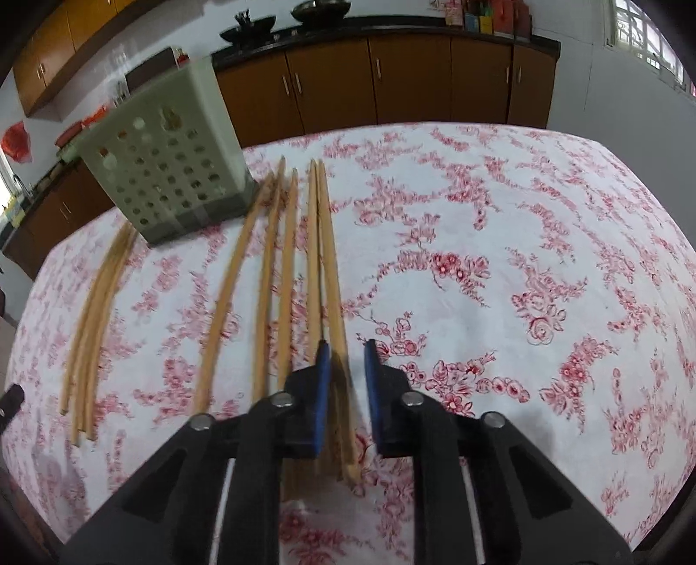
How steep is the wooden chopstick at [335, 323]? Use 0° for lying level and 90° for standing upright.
1°
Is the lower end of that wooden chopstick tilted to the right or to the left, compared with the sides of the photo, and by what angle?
Right by 6°
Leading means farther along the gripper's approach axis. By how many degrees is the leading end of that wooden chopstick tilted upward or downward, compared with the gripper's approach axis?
Up by 40°
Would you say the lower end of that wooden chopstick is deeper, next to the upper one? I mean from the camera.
No
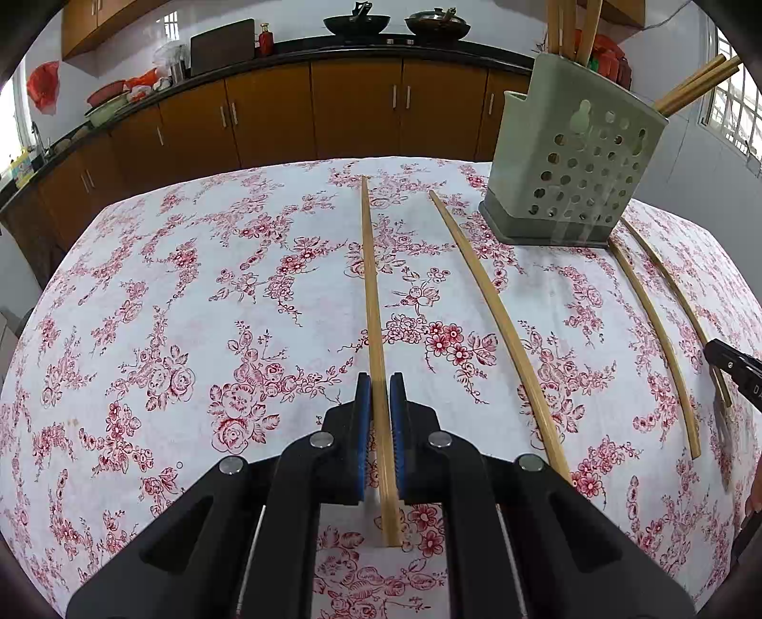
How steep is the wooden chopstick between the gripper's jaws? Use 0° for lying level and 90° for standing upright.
3°
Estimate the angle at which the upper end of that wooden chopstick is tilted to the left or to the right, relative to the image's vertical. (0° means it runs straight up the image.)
Left by 5°
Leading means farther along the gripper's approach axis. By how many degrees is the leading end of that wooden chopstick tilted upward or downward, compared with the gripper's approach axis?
Up by 34°
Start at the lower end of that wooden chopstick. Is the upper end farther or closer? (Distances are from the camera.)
Farther
